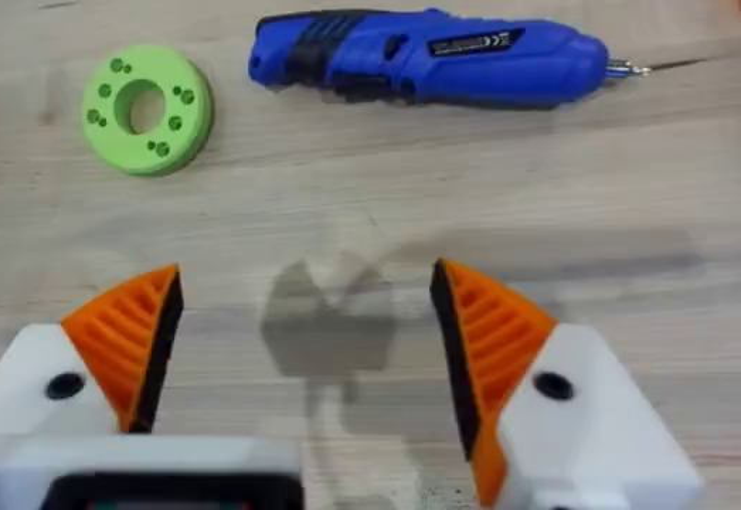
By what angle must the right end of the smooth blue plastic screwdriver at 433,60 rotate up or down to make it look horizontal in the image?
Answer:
turn it up by 4 degrees
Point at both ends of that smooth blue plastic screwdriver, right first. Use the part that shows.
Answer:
649,73 and 248,48
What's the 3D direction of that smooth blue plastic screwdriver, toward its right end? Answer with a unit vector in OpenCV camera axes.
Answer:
(0.99, 0.13, -0.05)
